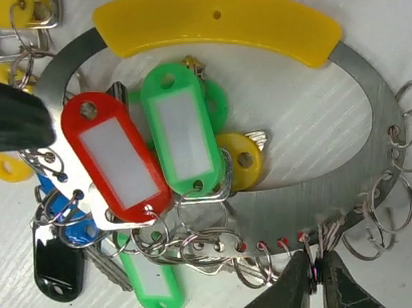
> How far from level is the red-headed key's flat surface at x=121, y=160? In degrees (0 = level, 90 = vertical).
21°
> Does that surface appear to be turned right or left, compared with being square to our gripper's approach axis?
right
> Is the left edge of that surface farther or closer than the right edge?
farther
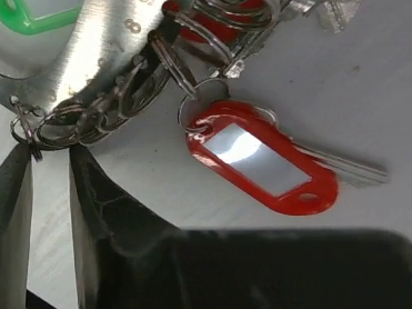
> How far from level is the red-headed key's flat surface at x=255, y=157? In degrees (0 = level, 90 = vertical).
3°
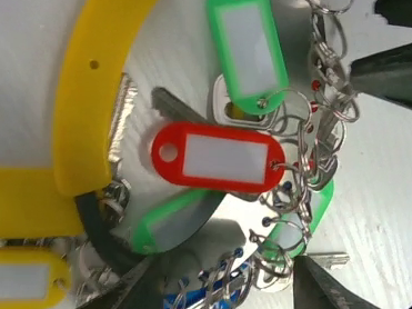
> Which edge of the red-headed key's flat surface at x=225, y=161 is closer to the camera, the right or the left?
the left edge
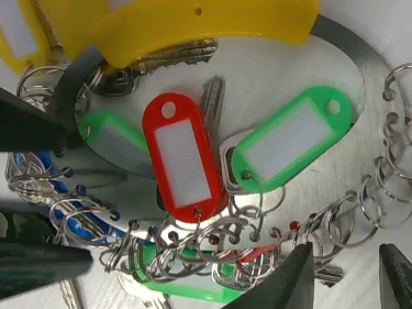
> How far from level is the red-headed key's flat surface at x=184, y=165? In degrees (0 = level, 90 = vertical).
14°
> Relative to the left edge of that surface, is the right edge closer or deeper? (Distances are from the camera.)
closer
